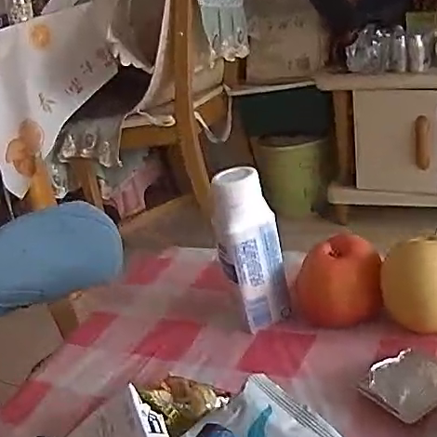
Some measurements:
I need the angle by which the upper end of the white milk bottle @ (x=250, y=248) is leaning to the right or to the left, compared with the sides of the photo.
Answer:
15 degrees to the left
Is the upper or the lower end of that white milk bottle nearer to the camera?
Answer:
the upper end
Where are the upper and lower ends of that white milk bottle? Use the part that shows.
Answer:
(x=230, y=168) and (x=272, y=327)
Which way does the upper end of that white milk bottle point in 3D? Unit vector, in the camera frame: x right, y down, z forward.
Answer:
[-0.26, -0.92, -0.30]
